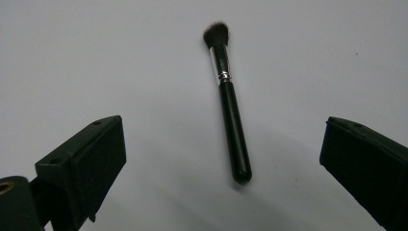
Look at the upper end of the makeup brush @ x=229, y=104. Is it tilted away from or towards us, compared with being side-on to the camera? Away
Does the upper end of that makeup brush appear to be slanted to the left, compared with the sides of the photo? Yes
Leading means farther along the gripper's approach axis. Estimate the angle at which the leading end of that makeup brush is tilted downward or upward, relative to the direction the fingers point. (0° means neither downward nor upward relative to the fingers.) 39 degrees up
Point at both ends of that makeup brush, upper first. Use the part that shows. x=214, y=23 and x=243, y=184
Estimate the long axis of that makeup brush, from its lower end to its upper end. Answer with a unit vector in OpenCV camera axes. (-0.08, -0.83, 0.55)
